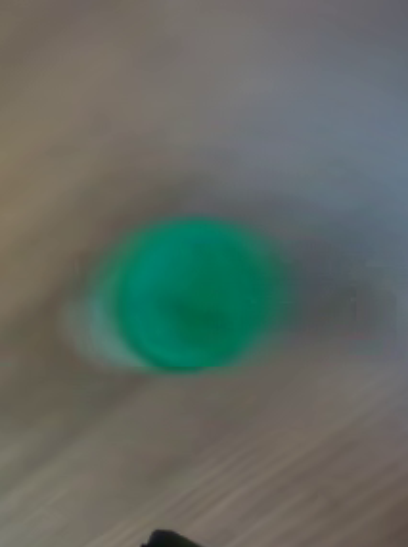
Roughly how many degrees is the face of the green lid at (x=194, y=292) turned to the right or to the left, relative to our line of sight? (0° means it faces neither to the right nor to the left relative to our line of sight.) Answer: To the right by 18 degrees.
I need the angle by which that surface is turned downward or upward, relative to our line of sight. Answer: Upward by 10 degrees.
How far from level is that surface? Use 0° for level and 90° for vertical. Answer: 4 degrees.
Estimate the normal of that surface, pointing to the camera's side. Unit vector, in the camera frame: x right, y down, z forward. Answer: [0.32, -0.19, -0.93]
